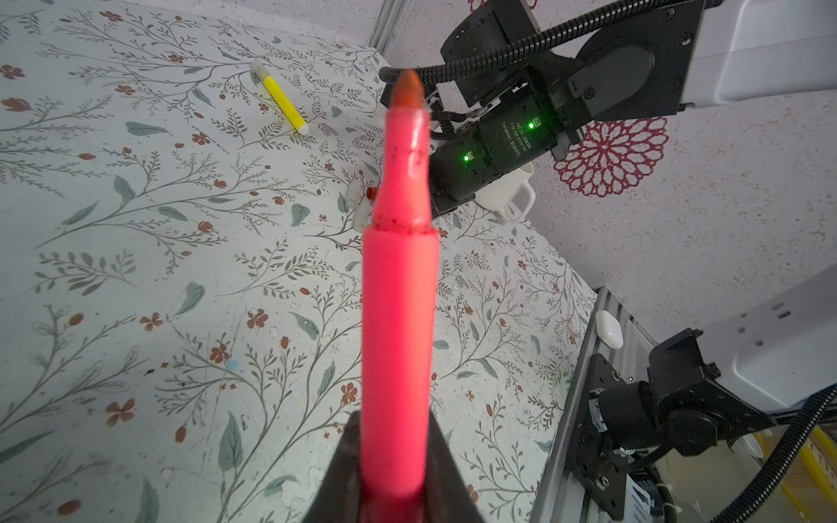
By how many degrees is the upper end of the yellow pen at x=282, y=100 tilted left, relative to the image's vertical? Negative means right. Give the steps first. Ends: upper x=253, y=60; lower x=307, y=135
Result: 36
